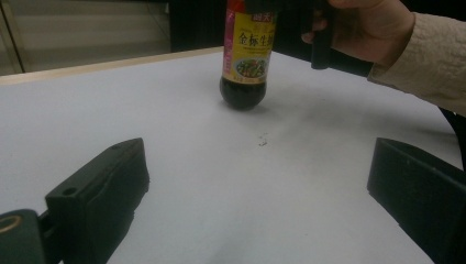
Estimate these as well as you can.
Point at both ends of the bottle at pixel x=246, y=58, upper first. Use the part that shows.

x=252, y=1 and x=241, y=108

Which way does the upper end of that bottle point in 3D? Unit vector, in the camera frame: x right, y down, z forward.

x=0.08, y=-0.84, z=-0.54

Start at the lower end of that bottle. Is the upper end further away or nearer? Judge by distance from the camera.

Nearer.

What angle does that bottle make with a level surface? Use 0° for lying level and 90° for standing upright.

87°.

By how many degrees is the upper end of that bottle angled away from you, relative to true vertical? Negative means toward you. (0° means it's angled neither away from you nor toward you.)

-1

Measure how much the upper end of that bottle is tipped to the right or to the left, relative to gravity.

Left by 2°.

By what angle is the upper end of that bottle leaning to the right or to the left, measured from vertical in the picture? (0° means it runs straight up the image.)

Right by 6°.

